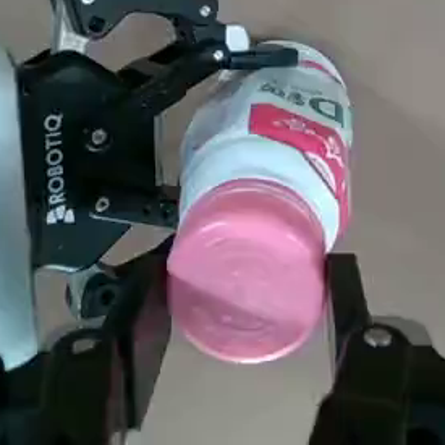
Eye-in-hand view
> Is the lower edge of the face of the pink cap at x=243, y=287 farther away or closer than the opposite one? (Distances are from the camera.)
Farther away.
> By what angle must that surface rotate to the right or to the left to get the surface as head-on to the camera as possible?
Turn it right by 4°.
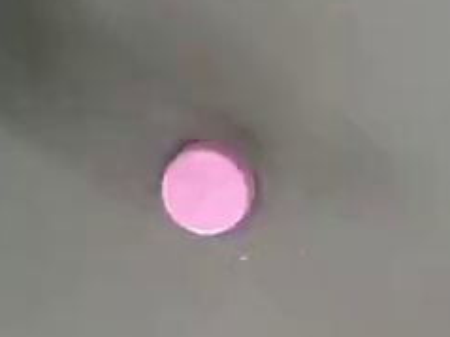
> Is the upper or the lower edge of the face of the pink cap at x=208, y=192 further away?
Lower.
